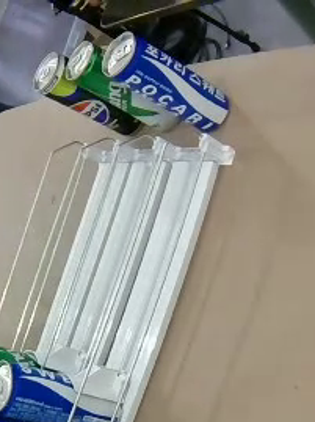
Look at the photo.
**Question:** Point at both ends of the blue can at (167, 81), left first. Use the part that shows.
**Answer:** (108, 47) and (225, 119)

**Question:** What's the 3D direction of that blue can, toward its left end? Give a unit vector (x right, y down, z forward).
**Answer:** x=-0.74, y=-0.36, z=-0.57

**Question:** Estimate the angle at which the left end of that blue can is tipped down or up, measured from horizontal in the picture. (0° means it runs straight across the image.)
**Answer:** Up by 31 degrees.

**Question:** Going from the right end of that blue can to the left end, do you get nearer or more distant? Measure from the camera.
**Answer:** Nearer.

